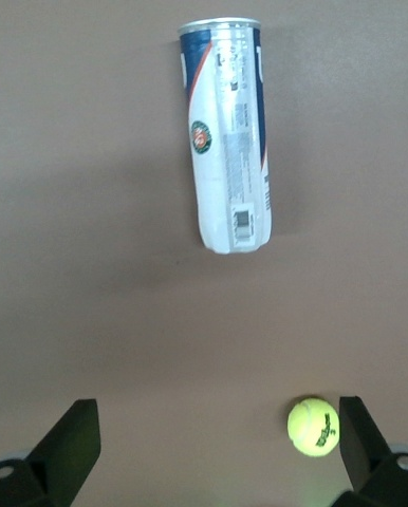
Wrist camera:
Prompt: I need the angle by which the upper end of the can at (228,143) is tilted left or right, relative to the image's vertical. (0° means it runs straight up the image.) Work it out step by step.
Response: Ends: upper (219,18); lower (237,252)
Result: left by 4 deg

